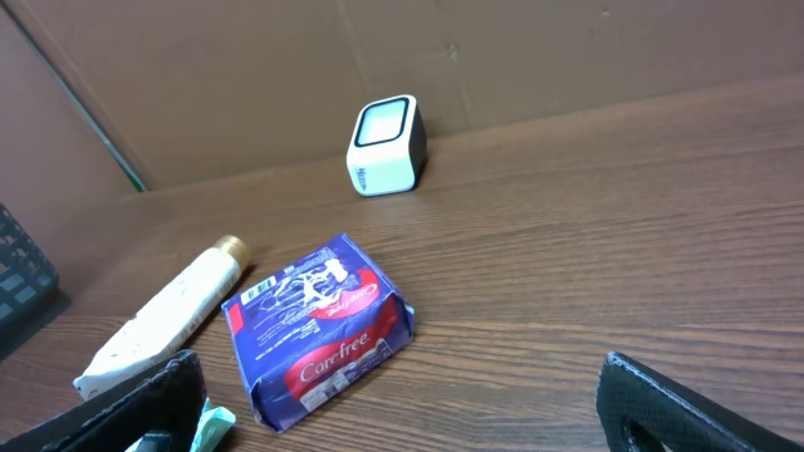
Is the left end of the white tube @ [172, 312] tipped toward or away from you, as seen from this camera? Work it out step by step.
Ends: left [82, 397]; right [244, 244]
Axis, right to left (right, down, forward): (-0.36, 0.57, -0.74)
Result: toward me
